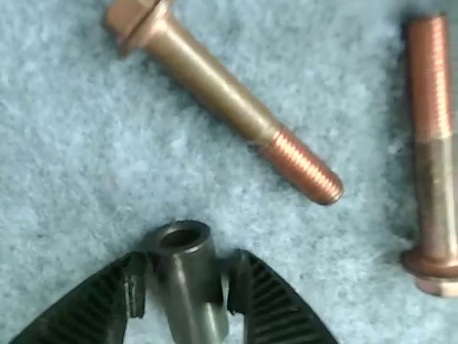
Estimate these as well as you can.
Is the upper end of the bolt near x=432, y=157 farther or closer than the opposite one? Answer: Closer.
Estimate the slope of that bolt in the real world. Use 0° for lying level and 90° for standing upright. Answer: 5°.
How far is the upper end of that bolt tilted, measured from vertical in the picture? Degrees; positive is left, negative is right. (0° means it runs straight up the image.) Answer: 0
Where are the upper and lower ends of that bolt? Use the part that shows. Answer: x=430, y=15 and x=432, y=295
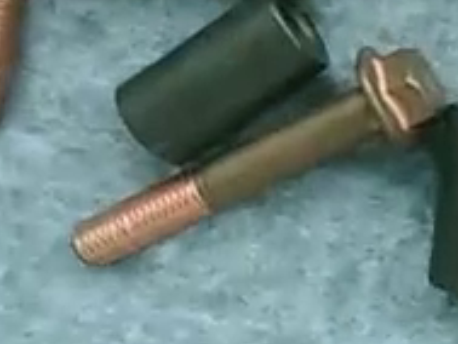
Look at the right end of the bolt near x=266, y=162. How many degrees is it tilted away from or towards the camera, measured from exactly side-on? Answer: Towards by 25°.
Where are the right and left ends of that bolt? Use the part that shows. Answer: x=437, y=79 and x=77, y=254
